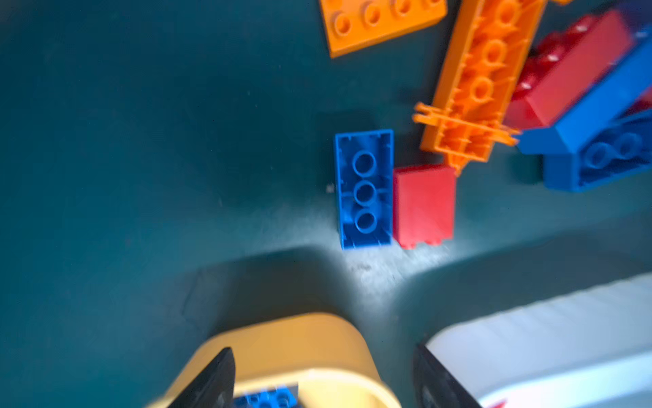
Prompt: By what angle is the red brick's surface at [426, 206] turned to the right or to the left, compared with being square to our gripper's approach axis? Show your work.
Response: Normal (right, down, forward): (0.05, 0.18, -0.98)
Fingers: (-0.03, -0.38, 0.92)
Result: right by 1°

